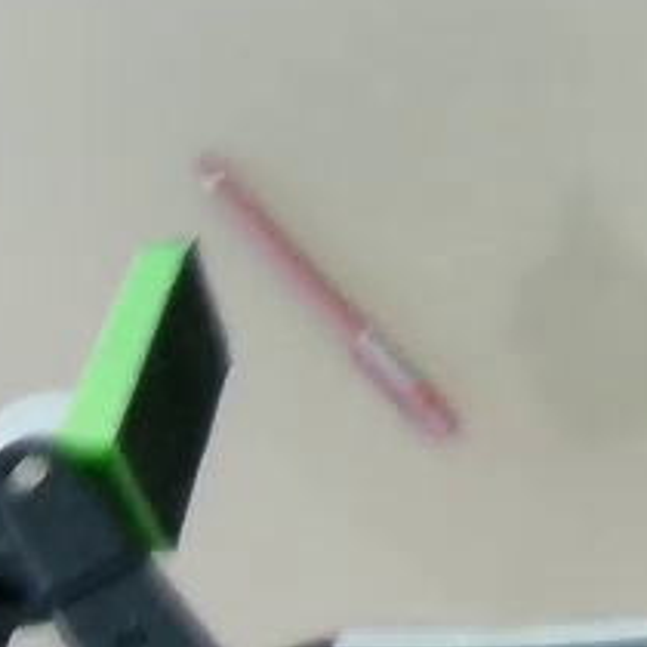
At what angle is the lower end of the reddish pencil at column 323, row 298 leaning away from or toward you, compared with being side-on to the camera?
19° toward me
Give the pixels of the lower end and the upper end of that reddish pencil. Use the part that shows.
column 451, row 435 and column 202, row 155
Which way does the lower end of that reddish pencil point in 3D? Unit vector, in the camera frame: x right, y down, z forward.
(0.63, 0.72, -0.30)
